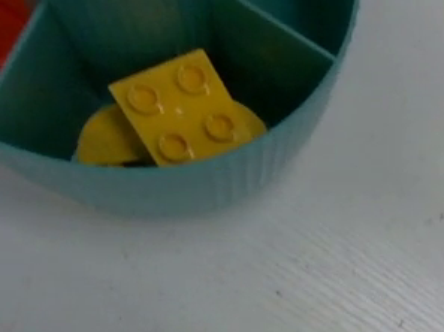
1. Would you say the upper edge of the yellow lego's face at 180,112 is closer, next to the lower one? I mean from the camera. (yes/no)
no
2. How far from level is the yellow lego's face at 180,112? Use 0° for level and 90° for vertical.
2°
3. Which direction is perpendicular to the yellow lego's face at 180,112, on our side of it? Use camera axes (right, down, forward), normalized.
x=-0.02, y=-0.24, z=-0.97
